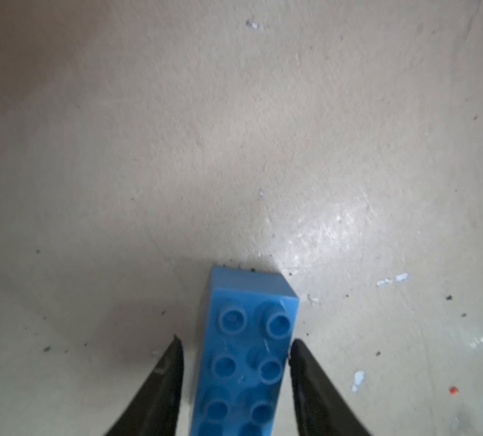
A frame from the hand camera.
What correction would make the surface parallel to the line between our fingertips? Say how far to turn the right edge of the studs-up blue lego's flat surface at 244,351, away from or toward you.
turn it 5 degrees toward me
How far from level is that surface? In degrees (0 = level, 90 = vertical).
3 degrees
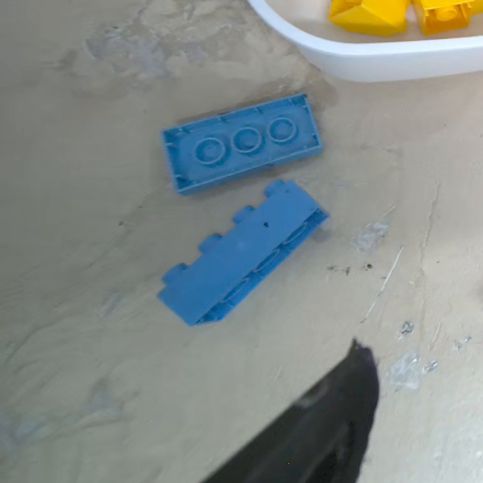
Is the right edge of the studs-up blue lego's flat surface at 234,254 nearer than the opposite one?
yes
